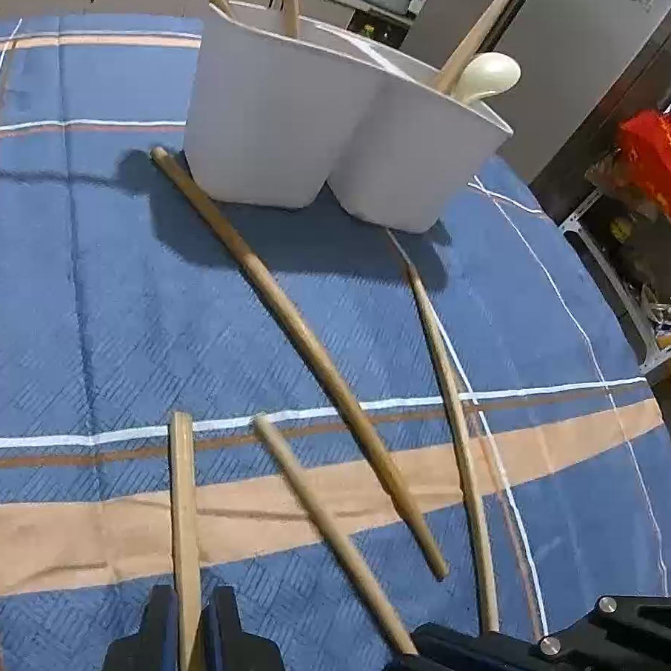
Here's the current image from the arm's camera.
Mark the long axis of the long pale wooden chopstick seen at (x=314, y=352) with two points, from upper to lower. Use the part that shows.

(x=153, y=148) and (x=442, y=578)

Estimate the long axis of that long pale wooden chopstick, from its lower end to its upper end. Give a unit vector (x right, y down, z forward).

[-0.54, -0.79, 0.28]

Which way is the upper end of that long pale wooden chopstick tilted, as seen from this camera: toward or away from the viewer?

away

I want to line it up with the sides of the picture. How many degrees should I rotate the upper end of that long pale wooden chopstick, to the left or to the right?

turn it 34 degrees right

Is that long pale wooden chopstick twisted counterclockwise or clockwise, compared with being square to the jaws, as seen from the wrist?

CCW

